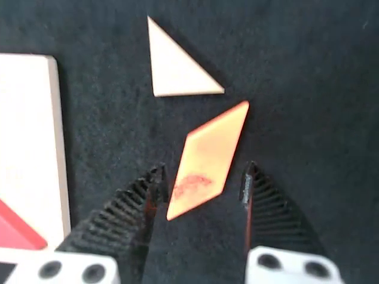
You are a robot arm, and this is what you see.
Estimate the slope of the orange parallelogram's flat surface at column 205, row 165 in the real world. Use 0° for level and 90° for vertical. 1°
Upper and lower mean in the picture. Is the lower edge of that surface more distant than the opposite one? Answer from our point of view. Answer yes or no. yes
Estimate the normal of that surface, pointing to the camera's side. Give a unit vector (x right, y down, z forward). [-0.03, 0.23, -0.97]
